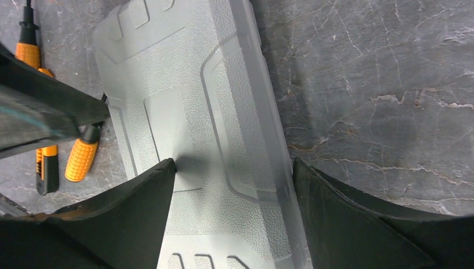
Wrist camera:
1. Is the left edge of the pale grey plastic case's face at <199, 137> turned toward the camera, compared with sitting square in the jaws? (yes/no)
No
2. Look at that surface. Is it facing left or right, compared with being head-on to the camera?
Left
